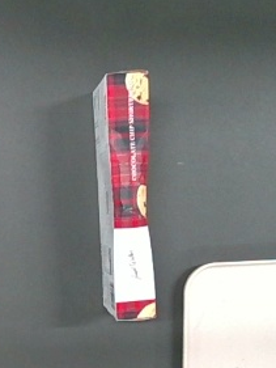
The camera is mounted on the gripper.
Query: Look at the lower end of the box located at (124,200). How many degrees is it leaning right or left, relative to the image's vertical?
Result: Right by 2 deg.
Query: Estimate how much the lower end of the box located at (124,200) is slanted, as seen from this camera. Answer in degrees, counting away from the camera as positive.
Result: 0
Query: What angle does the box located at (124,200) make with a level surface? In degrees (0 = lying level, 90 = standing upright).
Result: 1 deg.
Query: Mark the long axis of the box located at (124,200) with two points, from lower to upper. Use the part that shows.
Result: (128,320) and (118,72)
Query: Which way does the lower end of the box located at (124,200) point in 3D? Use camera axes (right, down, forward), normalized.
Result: (0.06, 1.00, -0.03)
